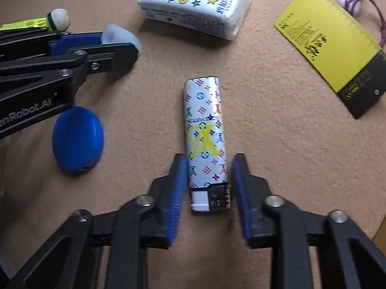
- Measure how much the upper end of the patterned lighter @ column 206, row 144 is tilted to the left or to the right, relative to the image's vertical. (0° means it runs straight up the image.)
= 5 deg to the left
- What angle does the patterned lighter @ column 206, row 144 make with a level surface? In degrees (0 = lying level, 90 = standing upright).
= 1 deg
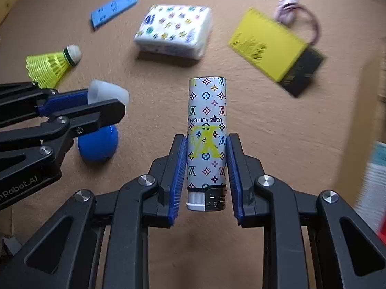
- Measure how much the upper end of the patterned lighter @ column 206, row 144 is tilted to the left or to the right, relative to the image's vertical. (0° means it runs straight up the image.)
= 2 deg to the right
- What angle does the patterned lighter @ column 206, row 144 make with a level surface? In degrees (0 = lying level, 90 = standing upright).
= 6 deg
